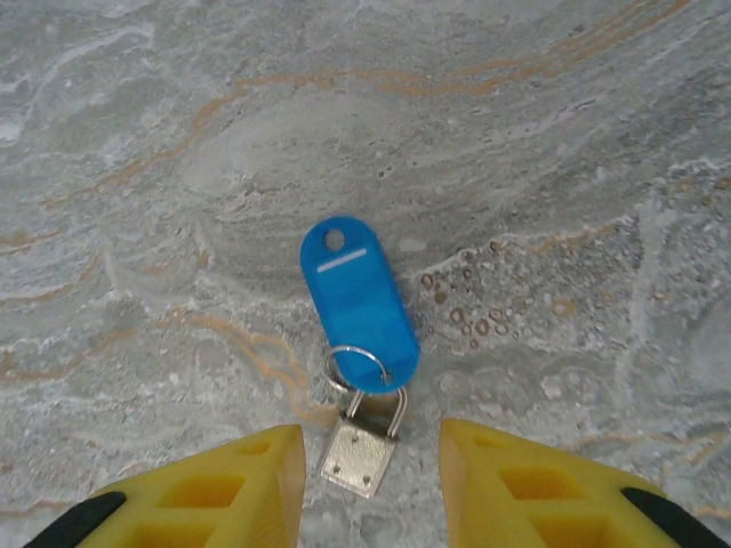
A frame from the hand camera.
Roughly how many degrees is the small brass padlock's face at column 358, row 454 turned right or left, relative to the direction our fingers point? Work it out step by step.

Normal (right, down, forward): (-0.16, 0.07, -0.99)
Fingers: (0.00, -0.43, 0.91)
Result: left by 9°

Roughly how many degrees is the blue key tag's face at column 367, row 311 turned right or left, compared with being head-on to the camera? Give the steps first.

Normal (right, down, forward): (-0.13, 0.01, -0.99)
Result: left by 7°

